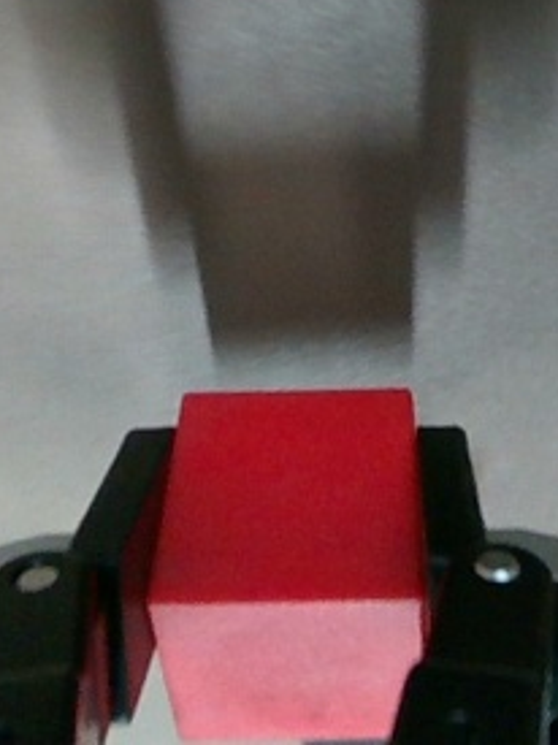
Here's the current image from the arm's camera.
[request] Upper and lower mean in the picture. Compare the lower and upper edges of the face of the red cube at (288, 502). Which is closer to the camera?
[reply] lower
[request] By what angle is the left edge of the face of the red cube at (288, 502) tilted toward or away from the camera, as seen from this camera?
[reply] 6 deg away
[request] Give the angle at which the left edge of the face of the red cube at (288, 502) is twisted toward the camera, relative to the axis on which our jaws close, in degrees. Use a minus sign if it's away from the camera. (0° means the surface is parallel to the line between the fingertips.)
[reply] -2
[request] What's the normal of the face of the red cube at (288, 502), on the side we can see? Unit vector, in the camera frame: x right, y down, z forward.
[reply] [-0.09, -0.70, -0.70]
